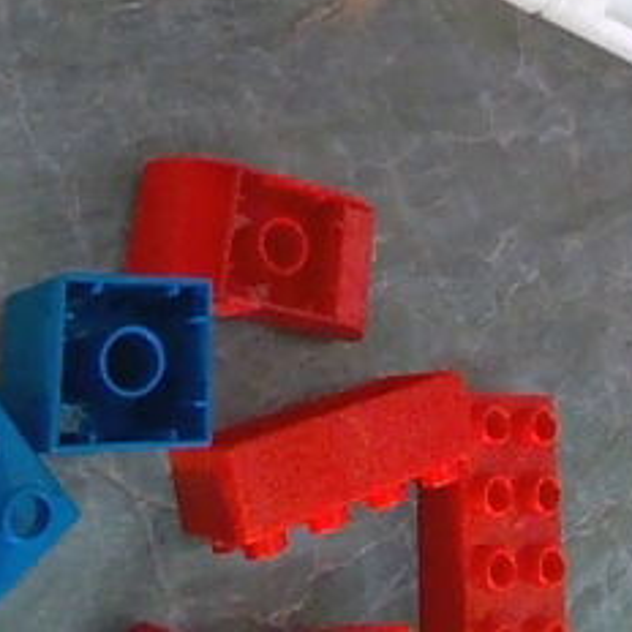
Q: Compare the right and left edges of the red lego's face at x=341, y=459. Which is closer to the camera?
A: left
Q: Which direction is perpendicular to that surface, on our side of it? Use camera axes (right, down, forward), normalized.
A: [0.51, -0.11, -0.86]
